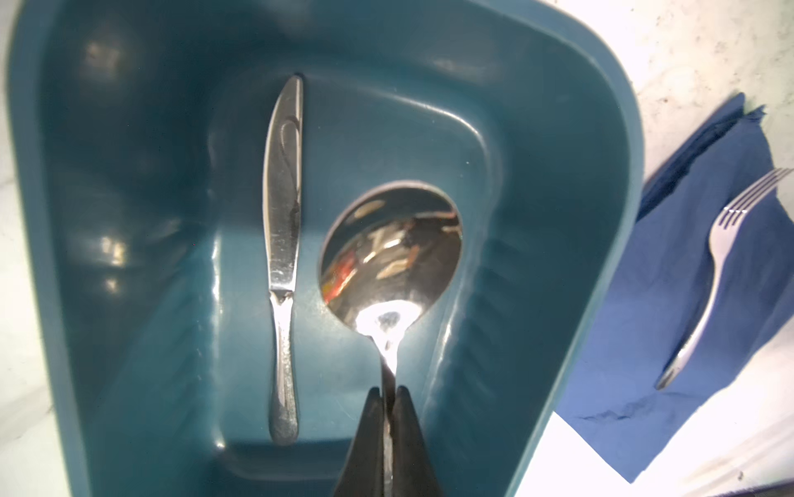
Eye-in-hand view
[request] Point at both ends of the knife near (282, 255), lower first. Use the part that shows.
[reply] (282, 446) and (282, 72)
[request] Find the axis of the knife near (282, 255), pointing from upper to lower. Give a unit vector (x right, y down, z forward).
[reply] (-0.12, 0.94, 0.30)
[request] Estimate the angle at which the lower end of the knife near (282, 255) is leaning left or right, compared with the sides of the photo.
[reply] 0 degrees.
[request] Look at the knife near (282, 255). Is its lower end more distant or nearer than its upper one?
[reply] More distant.
